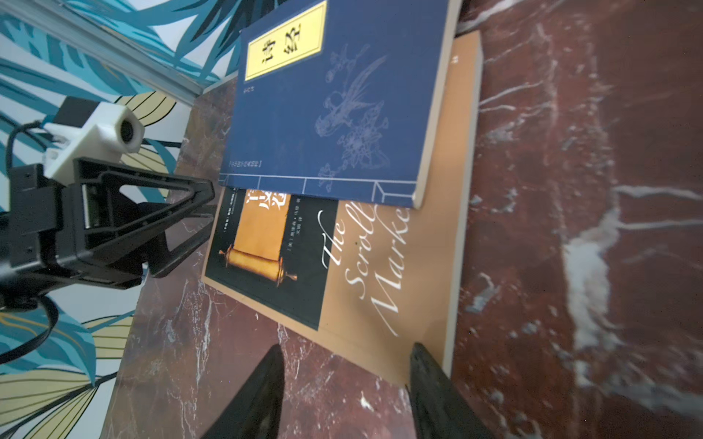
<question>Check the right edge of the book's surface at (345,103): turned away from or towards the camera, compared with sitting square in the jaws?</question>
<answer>towards</answer>
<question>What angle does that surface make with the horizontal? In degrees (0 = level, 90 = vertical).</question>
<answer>5°</answer>
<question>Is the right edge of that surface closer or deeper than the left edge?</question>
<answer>closer</answer>
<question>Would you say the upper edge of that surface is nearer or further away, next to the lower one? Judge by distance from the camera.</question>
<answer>further away</answer>
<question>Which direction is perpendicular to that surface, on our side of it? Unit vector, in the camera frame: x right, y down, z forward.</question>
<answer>x=-0.59, y=-0.12, z=-0.80</answer>
